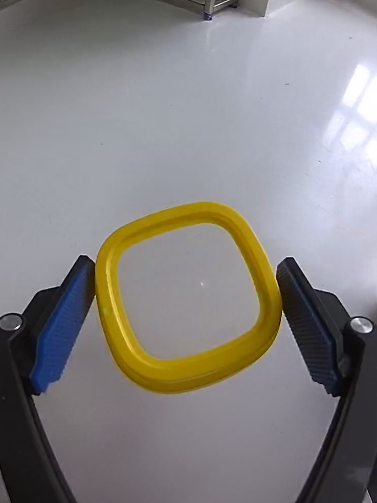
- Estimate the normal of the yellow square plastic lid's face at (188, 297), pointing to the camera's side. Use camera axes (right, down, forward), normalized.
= [0.07, -0.37, -0.93]
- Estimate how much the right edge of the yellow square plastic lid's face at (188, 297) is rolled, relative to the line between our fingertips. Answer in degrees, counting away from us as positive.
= 3
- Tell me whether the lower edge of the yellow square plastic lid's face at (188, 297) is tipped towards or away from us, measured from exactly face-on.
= Towards
